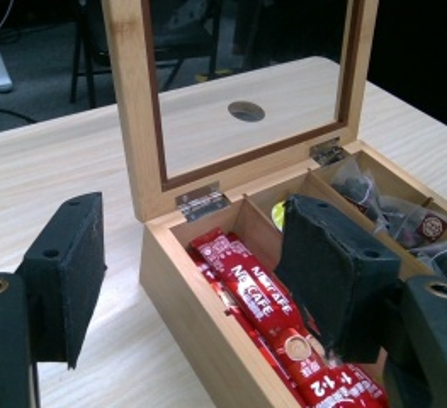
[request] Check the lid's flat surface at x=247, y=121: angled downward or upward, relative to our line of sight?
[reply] Downward
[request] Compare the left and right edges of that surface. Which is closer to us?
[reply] The left edge
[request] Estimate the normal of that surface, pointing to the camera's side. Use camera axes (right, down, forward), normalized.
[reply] (0.64, 0.30, -0.71)
